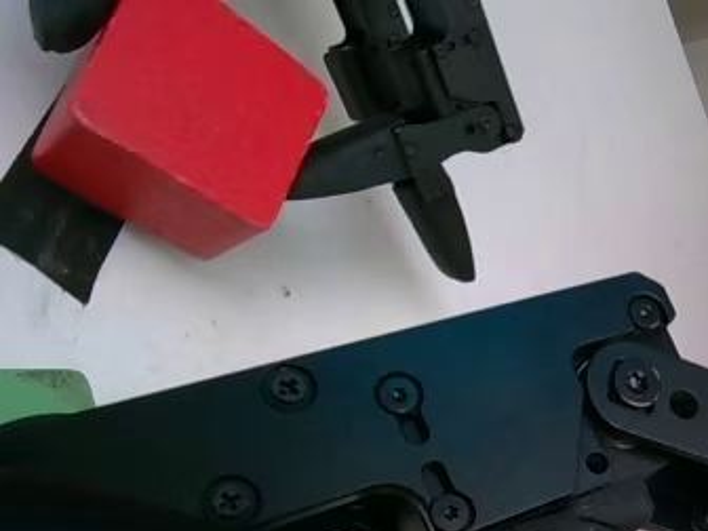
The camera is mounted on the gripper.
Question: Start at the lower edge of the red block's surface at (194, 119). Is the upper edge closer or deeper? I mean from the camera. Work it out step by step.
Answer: Normal (right, down, forward): (0.59, -0.18, -0.79)
Result: deeper

